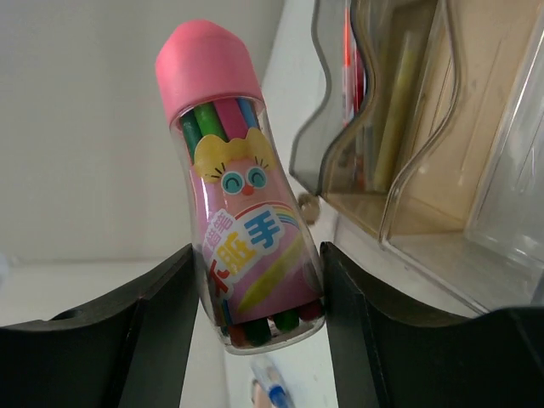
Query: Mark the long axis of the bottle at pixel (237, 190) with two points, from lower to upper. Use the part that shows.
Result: (276, 348) and (195, 20)
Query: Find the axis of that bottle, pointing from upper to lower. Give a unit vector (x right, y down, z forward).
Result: [0.25, 0.95, -0.19]
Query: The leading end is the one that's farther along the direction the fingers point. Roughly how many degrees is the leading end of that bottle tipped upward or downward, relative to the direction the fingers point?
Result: 29° up
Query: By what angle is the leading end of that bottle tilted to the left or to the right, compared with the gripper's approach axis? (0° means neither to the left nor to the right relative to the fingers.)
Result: 16° left
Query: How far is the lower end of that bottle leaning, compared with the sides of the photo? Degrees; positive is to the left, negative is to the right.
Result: -14
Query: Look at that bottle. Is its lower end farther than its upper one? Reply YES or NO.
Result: NO
